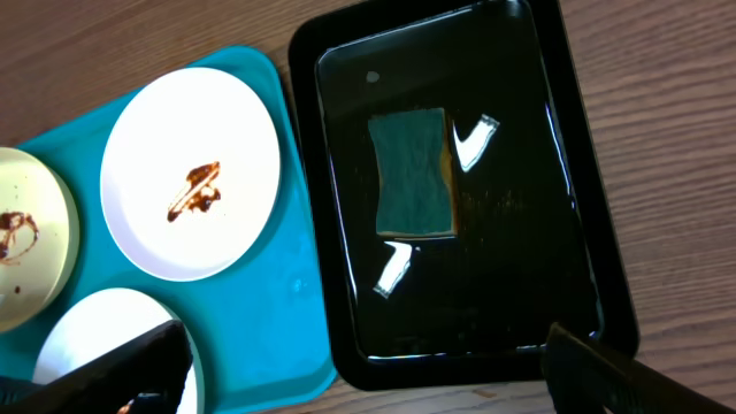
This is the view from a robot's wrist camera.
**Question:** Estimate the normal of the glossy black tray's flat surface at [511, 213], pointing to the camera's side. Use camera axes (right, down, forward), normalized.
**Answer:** [-0.26, -0.06, -0.96]

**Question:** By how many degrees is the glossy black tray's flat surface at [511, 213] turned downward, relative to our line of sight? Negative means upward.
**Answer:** -3

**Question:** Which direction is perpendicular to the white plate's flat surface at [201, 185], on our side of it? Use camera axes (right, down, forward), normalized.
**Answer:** [-0.26, -0.08, -0.96]

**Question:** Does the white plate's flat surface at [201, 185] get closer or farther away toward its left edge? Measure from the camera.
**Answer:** Farther away.

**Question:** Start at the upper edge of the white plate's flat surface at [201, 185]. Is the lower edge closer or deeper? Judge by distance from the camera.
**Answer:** Closer.

